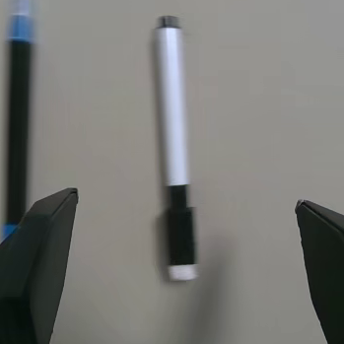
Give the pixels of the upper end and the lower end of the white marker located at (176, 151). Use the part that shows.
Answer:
(168, 15) and (183, 280)
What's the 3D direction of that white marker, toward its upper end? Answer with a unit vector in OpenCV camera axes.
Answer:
[-0.06, -1.00, 0.01]
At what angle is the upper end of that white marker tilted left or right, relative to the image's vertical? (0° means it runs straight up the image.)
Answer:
Left by 3 deg.
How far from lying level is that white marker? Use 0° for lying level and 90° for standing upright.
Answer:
1 deg.
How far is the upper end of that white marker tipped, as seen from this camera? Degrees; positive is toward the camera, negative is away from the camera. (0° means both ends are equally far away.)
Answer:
-4
